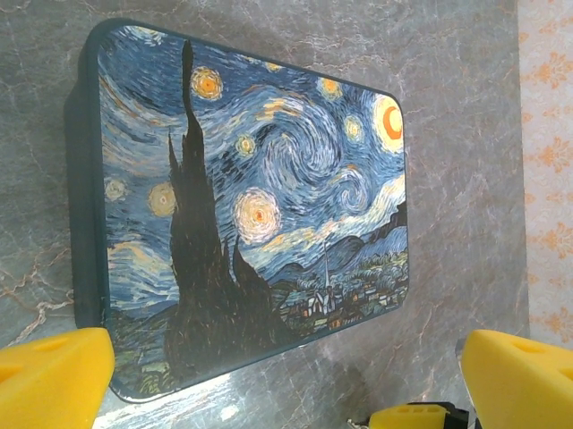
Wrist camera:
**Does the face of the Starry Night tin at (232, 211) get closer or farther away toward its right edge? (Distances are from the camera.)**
farther away

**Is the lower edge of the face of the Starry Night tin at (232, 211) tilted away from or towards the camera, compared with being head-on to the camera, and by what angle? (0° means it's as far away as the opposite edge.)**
0 degrees

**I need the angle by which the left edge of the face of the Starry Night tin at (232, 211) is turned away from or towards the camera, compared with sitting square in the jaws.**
40 degrees towards the camera

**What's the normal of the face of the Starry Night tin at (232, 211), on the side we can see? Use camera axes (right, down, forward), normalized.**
[0.64, 0.00, -0.77]

